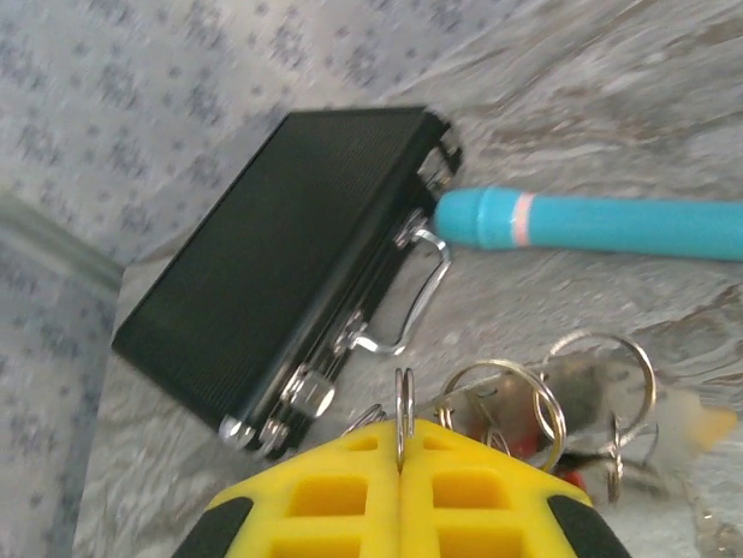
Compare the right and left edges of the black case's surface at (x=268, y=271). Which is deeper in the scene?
left
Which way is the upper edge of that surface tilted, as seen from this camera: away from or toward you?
away
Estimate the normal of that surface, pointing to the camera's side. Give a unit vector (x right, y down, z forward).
x=-0.47, y=-0.53, z=-0.71
